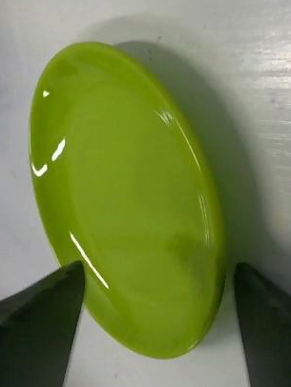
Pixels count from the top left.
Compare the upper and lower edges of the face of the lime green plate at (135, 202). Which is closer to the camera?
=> Upper.
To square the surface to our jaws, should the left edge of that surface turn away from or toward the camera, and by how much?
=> Turn it 44° toward the camera.
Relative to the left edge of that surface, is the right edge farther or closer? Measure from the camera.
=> Closer.
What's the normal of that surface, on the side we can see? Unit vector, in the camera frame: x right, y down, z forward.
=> [-0.75, 0.23, -0.62]
